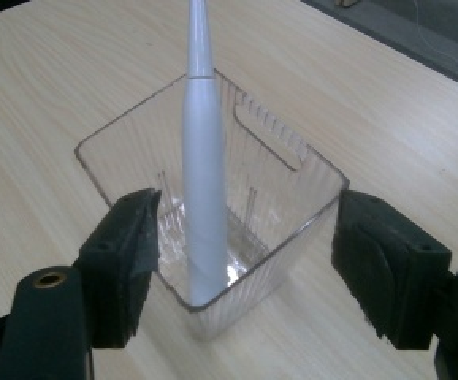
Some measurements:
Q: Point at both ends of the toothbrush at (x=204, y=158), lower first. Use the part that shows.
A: (x=209, y=304) and (x=199, y=0)
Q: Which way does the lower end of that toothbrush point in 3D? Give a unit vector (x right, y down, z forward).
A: (0.02, 0.99, 0.16)
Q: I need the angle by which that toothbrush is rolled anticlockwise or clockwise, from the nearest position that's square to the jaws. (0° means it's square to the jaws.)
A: 2° anticlockwise
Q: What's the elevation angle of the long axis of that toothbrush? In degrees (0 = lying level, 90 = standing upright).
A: 42°
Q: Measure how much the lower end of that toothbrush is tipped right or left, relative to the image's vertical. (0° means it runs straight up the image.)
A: 2° right
